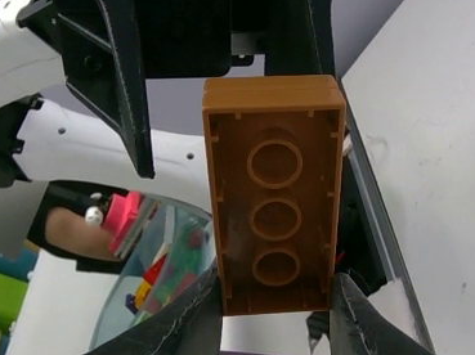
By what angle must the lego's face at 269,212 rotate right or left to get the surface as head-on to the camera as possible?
Turn it 4 degrees left.
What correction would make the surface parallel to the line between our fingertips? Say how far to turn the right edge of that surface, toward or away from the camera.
Turn it 6 degrees toward the camera.
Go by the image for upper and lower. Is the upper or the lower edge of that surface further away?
The lower edge.
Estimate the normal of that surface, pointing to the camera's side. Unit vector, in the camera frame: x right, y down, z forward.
x=0.00, y=0.45, z=-0.89
